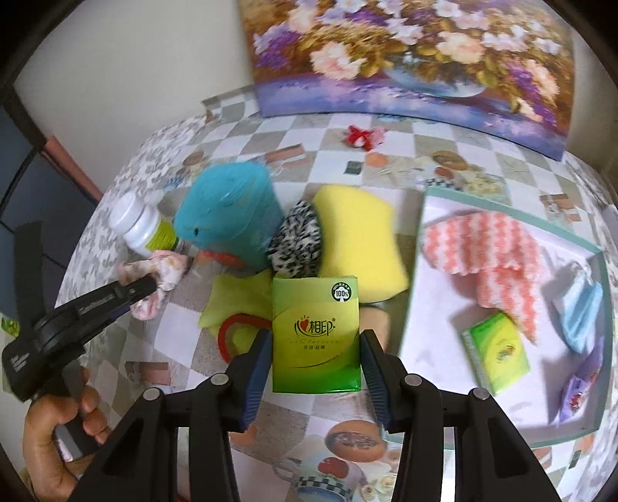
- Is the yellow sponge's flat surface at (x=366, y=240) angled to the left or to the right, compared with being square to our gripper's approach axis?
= Right
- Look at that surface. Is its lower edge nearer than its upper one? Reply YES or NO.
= YES
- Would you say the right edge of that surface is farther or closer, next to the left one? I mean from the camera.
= Farther
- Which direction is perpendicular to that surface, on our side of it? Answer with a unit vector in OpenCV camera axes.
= x=0.35, y=-0.42, z=-0.84
